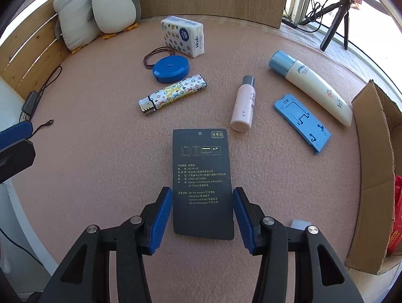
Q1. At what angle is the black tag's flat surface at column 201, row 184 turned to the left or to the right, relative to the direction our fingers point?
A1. 3 degrees to the left

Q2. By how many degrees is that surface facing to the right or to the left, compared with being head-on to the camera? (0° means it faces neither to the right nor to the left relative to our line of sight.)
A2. 2 degrees to the left

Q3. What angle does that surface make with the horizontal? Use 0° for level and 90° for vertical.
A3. 3 degrees

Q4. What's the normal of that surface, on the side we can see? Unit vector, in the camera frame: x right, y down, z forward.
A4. (-0.04, -0.31, -0.95)

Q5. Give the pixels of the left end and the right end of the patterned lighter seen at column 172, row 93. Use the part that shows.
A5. column 141, row 109 and column 204, row 79

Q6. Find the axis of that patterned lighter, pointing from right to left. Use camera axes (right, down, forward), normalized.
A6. (-0.88, 0.46, -0.08)

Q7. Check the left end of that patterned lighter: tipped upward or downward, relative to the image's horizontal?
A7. downward

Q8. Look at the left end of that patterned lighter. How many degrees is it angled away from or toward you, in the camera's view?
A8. 5 degrees toward me

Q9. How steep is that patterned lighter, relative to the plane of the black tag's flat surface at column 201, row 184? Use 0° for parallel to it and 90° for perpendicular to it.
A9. 1 degree

